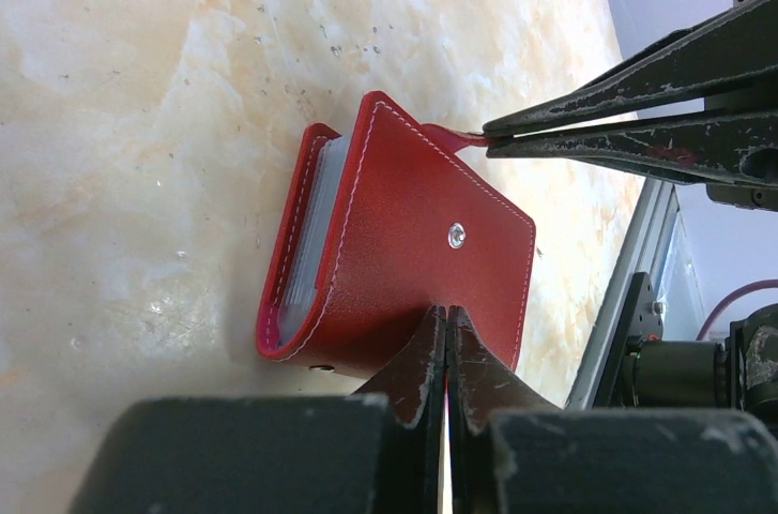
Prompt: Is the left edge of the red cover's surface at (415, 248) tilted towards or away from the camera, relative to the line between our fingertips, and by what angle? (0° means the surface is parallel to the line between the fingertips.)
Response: towards the camera by 51 degrees

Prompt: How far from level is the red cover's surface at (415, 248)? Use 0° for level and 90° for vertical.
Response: 4 degrees

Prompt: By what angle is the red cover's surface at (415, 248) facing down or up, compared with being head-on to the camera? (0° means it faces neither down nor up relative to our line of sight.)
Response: up by 3 degrees

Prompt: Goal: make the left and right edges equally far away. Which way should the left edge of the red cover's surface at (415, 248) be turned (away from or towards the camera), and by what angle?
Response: turn it away from the camera by 47 degrees

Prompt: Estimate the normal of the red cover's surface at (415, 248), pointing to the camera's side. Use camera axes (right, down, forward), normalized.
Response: x=0.69, y=-0.02, z=-0.72

